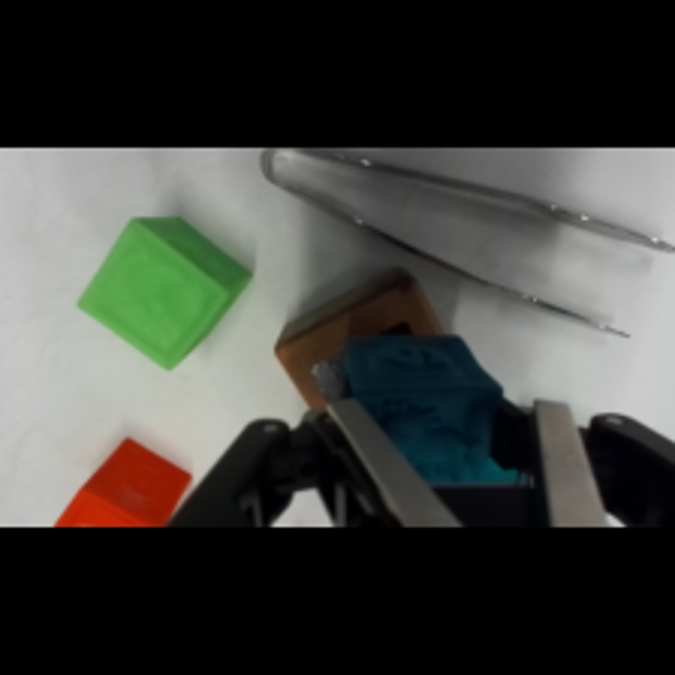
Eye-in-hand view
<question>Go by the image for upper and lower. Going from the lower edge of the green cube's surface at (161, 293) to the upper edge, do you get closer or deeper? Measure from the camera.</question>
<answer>Closer</answer>
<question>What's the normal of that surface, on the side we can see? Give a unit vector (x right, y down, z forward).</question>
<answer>[-0.02, 0.31, -0.95]</answer>
